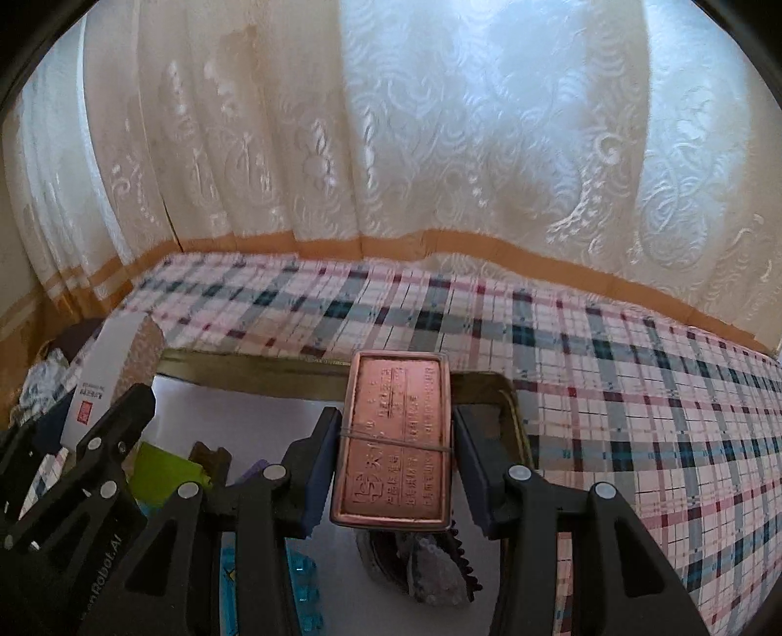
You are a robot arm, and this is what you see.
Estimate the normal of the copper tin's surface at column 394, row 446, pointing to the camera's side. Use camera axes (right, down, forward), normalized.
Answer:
x=0.01, y=-0.68, z=-0.73
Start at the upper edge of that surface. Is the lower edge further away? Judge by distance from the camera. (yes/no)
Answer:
No
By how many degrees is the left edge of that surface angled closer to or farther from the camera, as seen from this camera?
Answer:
Closer to the camera by 1 degree
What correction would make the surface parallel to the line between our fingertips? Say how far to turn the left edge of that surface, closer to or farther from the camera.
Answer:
Turn it farther from the camera by 1 degree
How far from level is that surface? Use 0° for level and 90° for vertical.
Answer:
5 degrees
